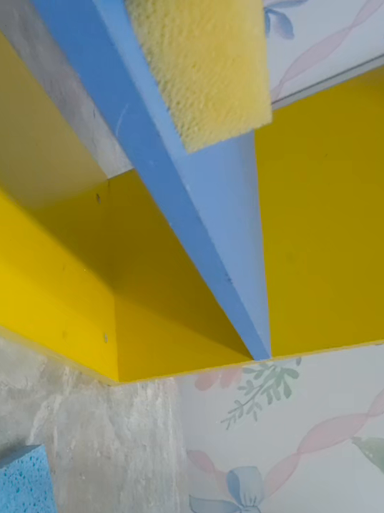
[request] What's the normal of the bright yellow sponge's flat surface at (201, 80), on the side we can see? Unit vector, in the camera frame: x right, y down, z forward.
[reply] x=0.16, y=0.90, z=-0.41
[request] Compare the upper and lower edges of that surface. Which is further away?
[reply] the lower edge
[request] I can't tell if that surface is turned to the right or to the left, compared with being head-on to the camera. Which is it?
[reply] to the right
